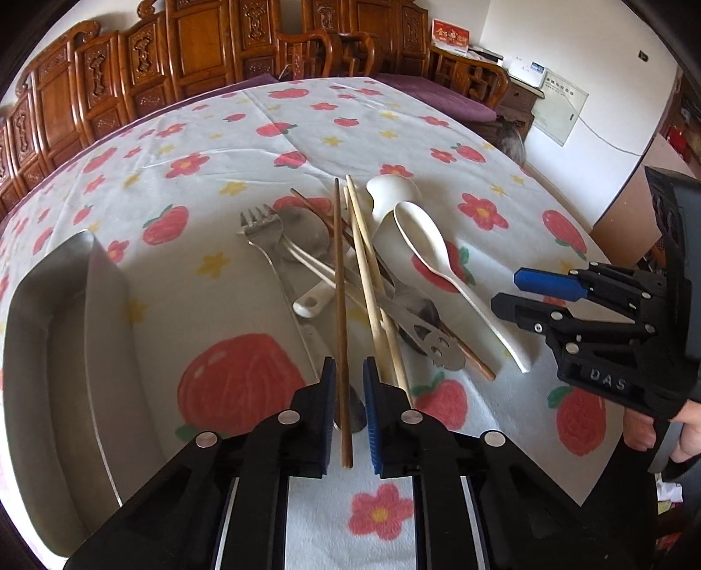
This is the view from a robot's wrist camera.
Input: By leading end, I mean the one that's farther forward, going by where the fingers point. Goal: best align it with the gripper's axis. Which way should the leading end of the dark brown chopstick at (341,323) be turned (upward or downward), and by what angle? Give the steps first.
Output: Ends: upper (337,178); lower (346,468)
Axis, lower to upper (right, down, forward): [-0.05, -0.82, 0.58]
Fingers: [-0.01, -0.22, 0.98]
Result: turn it 42 degrees downward
